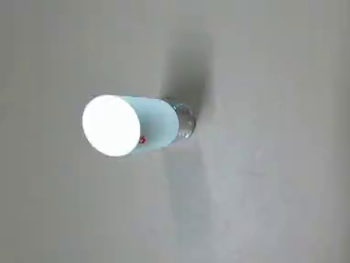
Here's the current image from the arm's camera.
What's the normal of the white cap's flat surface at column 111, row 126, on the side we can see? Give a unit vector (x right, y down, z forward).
x=-0.34, y=0.05, z=-0.94
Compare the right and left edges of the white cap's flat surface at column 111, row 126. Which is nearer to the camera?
The right edge
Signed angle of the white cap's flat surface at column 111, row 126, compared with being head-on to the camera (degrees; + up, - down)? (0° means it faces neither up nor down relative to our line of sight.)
-4
